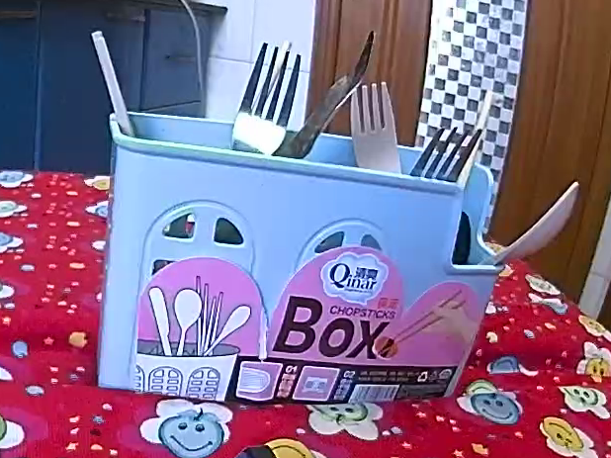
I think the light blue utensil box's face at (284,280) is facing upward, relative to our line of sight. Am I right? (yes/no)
no
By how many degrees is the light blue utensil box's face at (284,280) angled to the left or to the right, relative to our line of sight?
16 deg to the right
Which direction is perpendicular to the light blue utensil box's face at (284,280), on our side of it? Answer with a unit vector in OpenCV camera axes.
(0.28, 0.34, -0.90)
